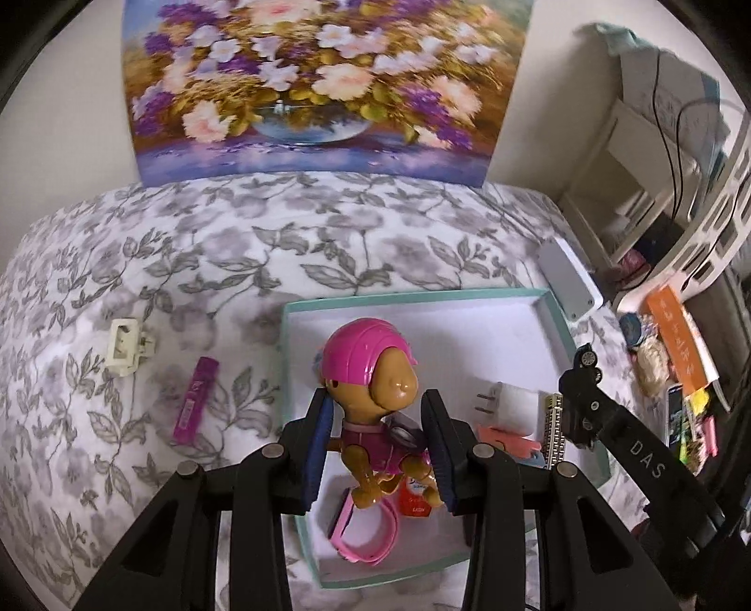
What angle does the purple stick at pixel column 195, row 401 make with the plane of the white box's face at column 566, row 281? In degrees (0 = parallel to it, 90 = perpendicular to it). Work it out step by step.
Ends: lower column 181, row 446; upper column 211, row 357
Axis, upper to lower (right, down, forward): (-0.16, 0.81, -0.57)
Other normal: (-0.94, 0.07, -0.35)
Result: 24 deg
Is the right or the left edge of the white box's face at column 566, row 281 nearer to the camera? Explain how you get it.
Normal (right, down, forward): (-0.94, 0.07, -0.35)
Result: right
